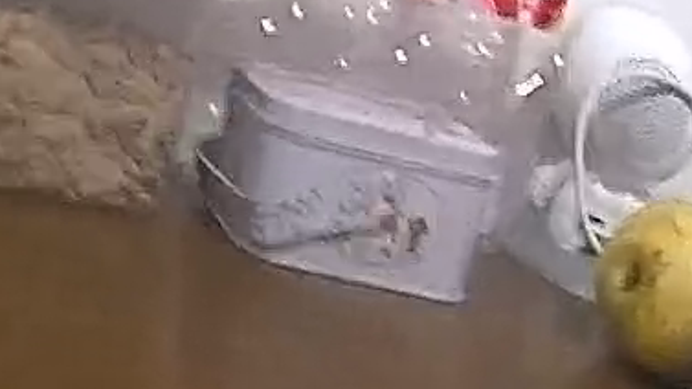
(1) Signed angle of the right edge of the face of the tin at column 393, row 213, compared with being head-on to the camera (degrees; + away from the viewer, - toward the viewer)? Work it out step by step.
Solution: Normal (right, down, forward): (0.39, 0.23, -0.89)
Result: 25
